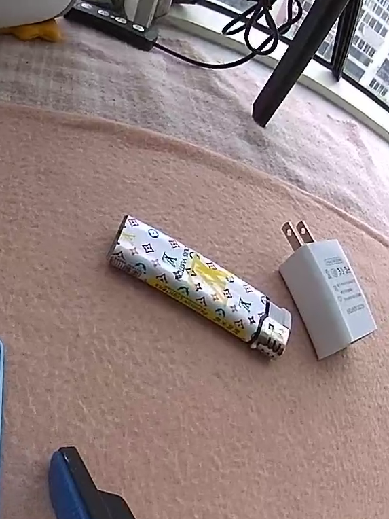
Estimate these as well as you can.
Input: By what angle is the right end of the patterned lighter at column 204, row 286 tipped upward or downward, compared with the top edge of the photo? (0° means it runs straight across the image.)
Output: Downward by 32 degrees.
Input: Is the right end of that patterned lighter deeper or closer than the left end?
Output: Deeper.
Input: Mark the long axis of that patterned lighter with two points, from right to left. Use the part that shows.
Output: column 288, row 343 and column 115, row 235
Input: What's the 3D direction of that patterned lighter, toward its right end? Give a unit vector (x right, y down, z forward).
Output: x=0.86, y=0.48, z=0.21
